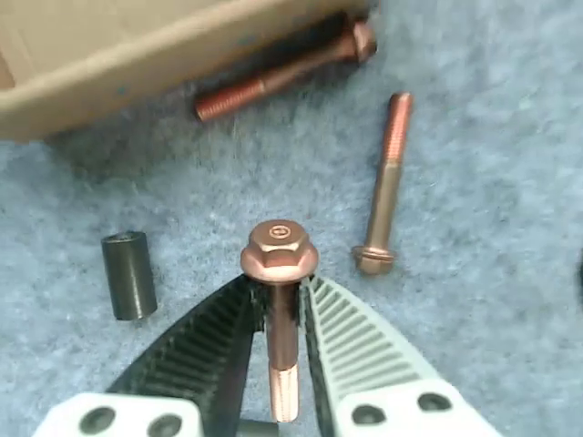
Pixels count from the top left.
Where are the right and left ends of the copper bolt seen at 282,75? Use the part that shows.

373,33 and 196,114

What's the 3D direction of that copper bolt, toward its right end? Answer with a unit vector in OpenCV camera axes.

(0.92, -0.37, -0.13)

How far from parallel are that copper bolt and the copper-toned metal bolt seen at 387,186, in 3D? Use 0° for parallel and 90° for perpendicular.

59°

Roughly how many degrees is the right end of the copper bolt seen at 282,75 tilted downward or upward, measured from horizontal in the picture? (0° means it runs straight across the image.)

Upward by 25°

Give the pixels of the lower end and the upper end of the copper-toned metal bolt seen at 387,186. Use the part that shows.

371,274 and 403,92

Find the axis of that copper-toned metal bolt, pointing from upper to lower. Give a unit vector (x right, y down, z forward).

(-0.16, 0.99, 0.07)

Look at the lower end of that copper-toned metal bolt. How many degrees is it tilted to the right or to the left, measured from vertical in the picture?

To the left by 10°

